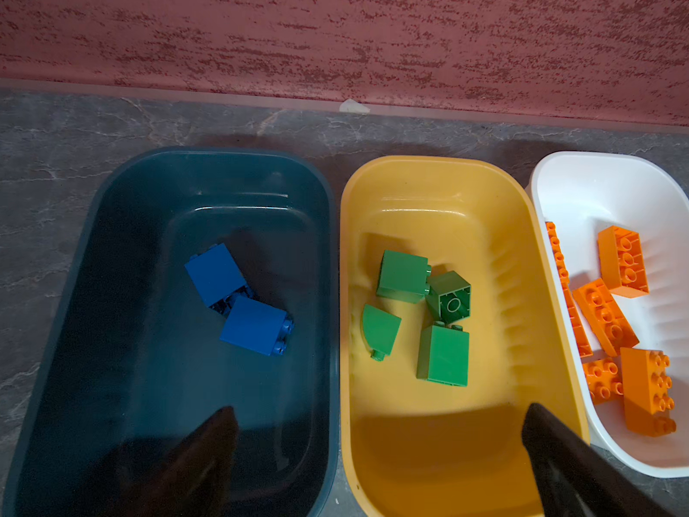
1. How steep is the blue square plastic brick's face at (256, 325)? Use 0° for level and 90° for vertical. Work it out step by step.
Normal (right, down, forward): [0.04, -0.32, -0.95]
Up: [0.02, -0.36, -0.93]
Result: 2 deg.
